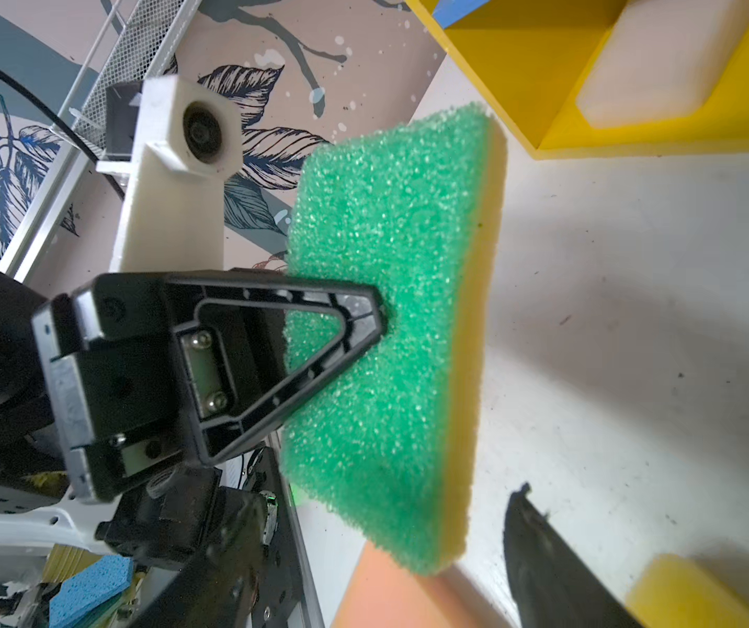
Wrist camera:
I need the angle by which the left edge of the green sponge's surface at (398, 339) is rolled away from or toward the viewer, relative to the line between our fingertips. 36° away from the viewer.
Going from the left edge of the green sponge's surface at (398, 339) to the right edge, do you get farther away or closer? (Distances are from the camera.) Closer.
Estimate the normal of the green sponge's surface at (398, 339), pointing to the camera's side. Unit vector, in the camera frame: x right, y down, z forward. [-0.59, -0.03, -0.80]
